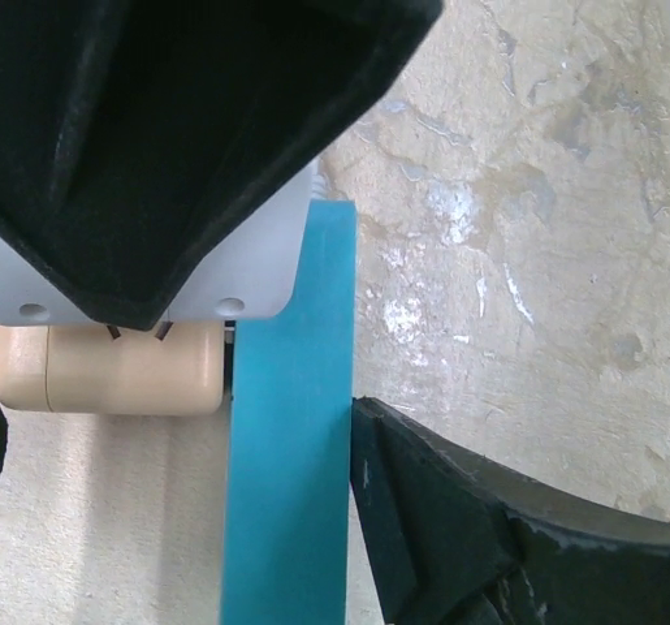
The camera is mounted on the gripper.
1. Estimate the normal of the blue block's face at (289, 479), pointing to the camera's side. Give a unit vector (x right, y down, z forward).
x=0.20, y=-0.13, z=-0.97
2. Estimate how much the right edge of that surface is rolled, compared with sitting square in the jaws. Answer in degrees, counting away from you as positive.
-1
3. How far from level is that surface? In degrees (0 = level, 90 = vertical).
1°
